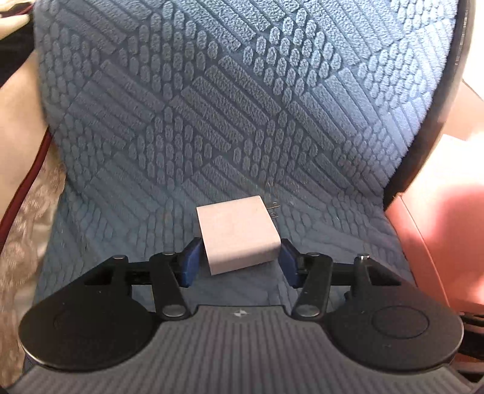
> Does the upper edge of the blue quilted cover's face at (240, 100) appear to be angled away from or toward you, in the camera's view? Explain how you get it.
Normal (right, down, forward): x=0.07, y=0.68, z=-0.73
Result: Toward me.
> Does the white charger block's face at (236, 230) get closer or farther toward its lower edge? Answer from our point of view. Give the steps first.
Normal (right, down, forward): x=0.03, y=-0.70, z=-0.71
Result: Closer.
